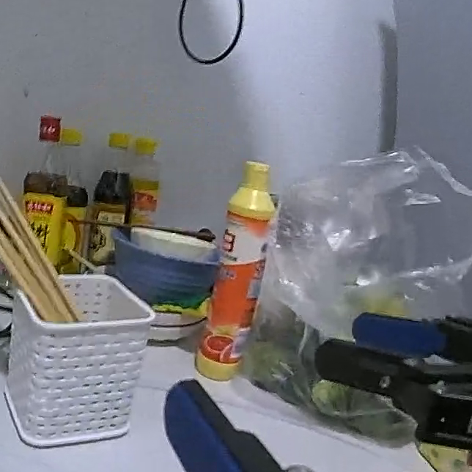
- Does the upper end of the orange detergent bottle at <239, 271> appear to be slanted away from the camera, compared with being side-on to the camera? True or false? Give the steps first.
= Ends: upper <256, 162>; lower <213, 379>
Axis, lower to upper (right, down, forward): (0.17, -0.97, -0.17)
Result: false
